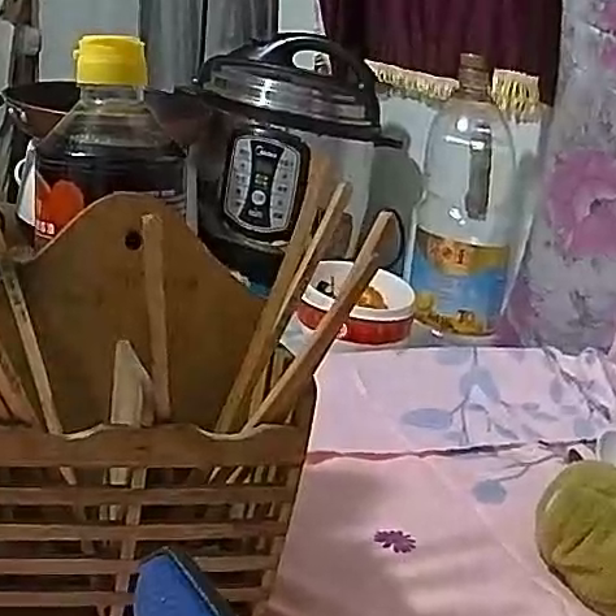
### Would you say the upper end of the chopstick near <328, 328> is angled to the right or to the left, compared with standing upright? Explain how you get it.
Ends: upper <394, 215>; lower <254, 437>
Axis, lower to upper (right, down, forward): [0.52, -0.79, -0.33]
Up: [0.15, -0.95, -0.28]
Result: Right.

